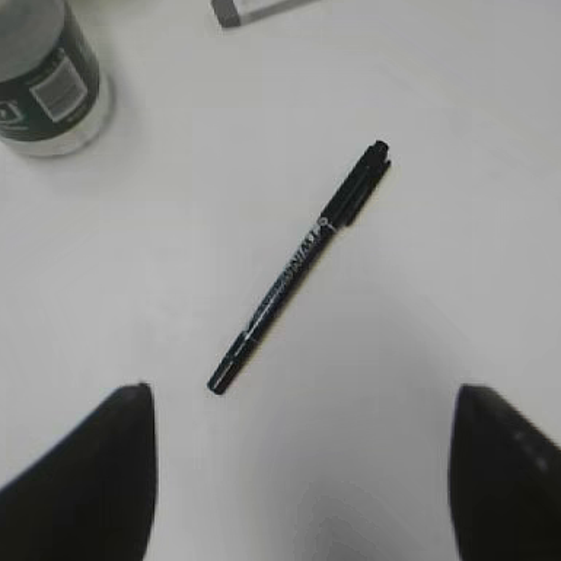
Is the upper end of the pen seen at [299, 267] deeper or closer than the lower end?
deeper
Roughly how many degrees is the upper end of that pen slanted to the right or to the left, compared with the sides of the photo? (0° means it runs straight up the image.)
right by 36 degrees
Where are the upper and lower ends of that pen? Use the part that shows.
[388, 145] and [210, 390]
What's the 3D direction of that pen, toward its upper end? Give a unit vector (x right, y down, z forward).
(0.58, -0.80, 0.17)
